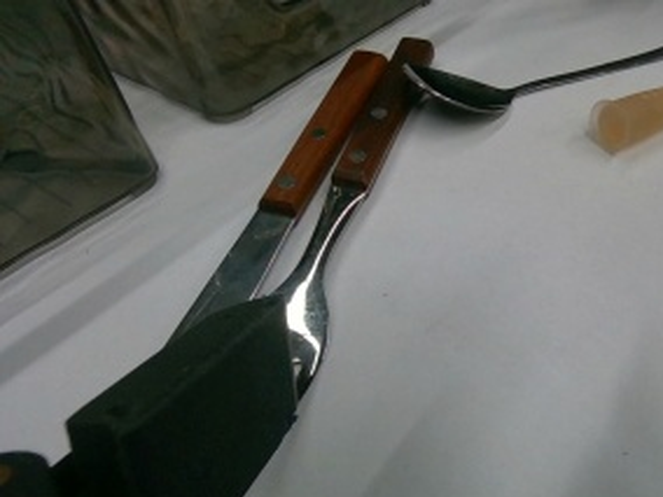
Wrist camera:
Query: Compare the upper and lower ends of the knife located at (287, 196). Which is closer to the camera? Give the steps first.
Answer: Ends: upper (376, 51); lower (194, 347)
Axis, lower to upper (right, down, forward): [0.38, -0.77, 0.51]
Result: the lower end
